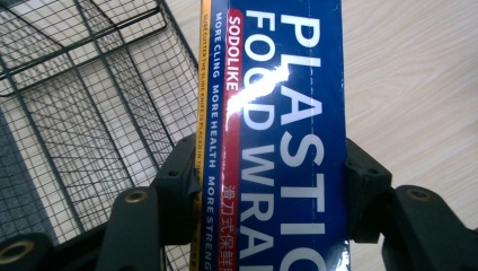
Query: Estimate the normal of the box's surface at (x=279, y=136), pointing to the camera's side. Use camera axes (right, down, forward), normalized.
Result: [0.16, -0.16, -0.97]
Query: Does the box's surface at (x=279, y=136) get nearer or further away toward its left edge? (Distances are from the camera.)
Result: nearer
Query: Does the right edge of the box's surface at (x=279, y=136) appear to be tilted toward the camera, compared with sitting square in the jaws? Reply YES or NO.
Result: NO
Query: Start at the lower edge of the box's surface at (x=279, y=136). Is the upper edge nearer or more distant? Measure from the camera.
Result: more distant
